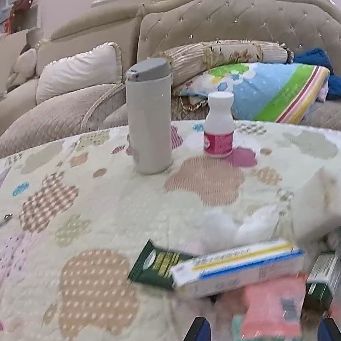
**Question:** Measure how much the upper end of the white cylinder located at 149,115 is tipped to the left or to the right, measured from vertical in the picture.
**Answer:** left by 1°

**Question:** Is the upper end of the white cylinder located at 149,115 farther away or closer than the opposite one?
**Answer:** closer

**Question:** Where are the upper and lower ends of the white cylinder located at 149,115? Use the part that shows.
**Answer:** 150,59 and 152,173

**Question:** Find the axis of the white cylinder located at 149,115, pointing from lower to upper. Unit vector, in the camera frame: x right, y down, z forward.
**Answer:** x=-0.04, y=-0.82, z=-0.58

